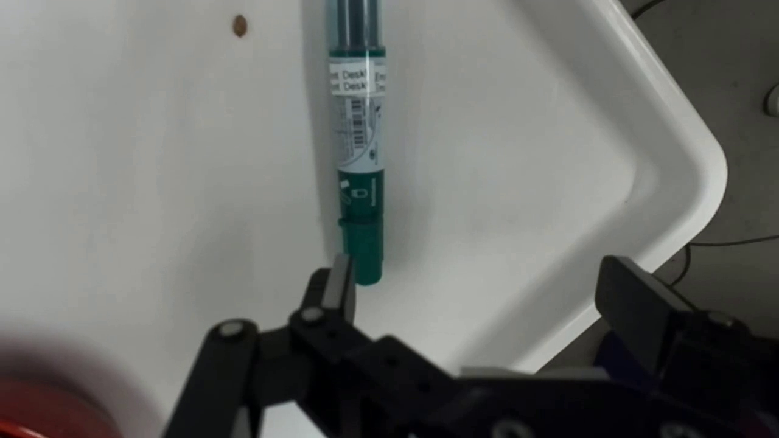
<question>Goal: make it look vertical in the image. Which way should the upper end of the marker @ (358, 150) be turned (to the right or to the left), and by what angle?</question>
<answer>turn it 1° to the right</answer>
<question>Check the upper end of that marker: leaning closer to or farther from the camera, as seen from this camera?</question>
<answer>closer to the camera</answer>
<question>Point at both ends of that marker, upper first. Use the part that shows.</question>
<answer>(354, 0) and (362, 285)</answer>
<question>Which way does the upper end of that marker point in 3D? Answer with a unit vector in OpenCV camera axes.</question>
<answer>[0.00, -0.93, -0.36]</answer>
